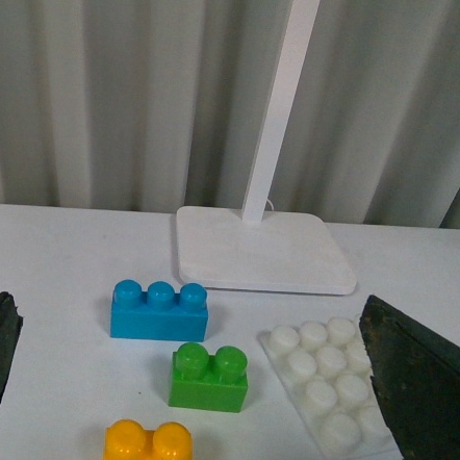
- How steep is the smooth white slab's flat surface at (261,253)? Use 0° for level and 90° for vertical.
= 1°.
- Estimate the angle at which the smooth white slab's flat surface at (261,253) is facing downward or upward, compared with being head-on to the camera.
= Upward by 56°.
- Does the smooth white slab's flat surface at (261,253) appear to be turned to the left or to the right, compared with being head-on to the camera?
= To the right.
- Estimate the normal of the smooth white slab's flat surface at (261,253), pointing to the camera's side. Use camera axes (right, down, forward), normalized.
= (0.17, -0.84, -0.52)
